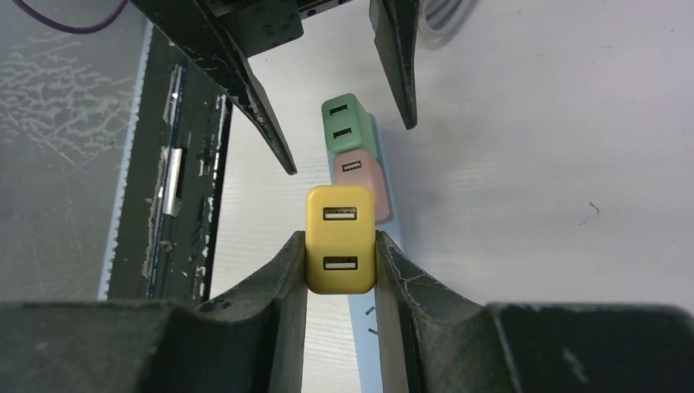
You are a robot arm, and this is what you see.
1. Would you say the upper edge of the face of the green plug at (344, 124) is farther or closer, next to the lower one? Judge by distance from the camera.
farther
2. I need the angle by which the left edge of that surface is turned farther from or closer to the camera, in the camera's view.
21 degrees farther
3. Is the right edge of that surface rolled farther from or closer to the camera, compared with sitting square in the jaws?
closer
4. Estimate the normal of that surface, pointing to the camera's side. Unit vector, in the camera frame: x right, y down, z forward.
(-0.31, -0.25, -0.92)
